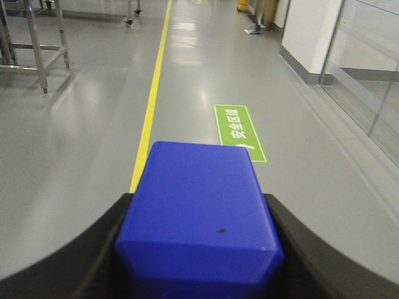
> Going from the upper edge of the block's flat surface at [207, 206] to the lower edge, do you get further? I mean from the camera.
No
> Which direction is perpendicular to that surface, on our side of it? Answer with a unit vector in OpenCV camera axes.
[0.06, -0.91, -0.42]
